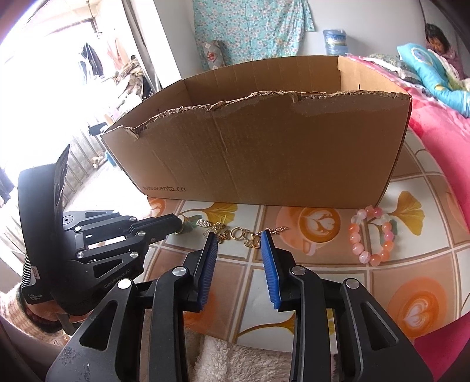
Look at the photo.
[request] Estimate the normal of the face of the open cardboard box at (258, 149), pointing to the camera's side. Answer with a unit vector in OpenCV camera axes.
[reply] (-0.27, 0.75, -0.60)
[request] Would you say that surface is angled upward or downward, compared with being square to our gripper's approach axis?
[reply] Down
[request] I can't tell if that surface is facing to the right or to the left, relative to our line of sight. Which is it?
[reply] Left
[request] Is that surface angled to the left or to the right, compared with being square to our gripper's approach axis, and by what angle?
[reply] 18 degrees left
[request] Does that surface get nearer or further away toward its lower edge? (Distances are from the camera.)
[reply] Further away
